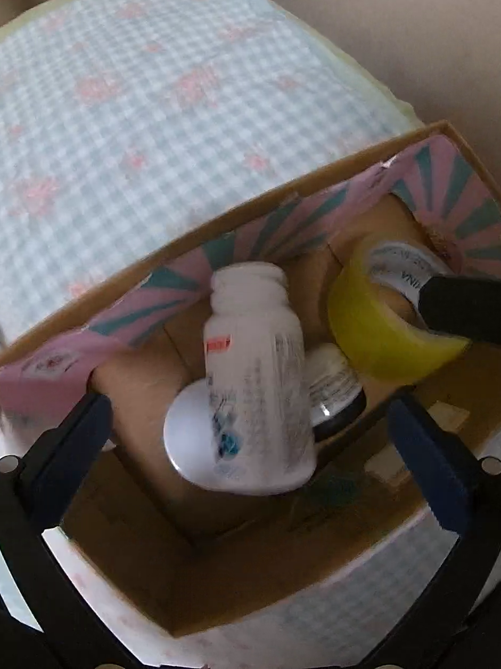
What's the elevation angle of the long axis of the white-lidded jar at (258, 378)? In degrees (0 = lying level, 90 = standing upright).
14 degrees
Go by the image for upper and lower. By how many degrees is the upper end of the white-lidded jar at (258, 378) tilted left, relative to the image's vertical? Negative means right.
4
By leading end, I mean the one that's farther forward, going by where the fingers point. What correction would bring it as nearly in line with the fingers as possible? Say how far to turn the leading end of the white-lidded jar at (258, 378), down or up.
Turn it down by 53 degrees
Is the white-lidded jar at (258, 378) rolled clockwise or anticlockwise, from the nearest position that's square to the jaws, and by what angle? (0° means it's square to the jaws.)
Anticlockwise by 4 degrees
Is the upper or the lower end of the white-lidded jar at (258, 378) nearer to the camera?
Lower
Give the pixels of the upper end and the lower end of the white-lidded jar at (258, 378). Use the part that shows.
(250, 262) and (265, 493)
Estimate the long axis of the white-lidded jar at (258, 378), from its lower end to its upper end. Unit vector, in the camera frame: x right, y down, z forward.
(-0.06, -0.96, 0.29)
